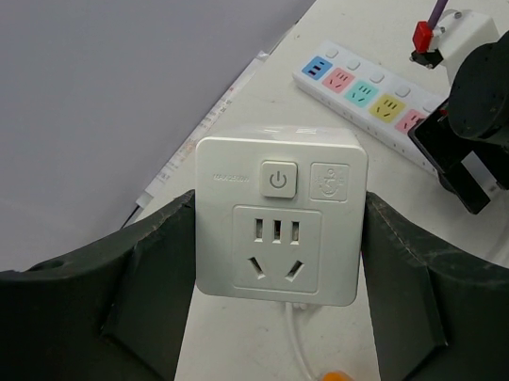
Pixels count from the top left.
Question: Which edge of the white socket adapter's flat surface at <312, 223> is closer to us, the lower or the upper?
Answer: The upper edge.

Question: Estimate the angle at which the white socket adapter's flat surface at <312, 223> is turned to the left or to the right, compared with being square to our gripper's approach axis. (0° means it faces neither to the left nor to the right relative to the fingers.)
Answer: To the left by 6°.

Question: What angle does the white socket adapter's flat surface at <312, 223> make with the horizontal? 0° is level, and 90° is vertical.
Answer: 38°.

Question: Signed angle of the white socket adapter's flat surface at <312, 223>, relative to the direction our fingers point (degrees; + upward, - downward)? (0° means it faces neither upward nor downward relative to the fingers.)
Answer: 45

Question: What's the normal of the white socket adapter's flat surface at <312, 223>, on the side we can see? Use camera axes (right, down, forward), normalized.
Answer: (-0.19, 0.19, -0.96)

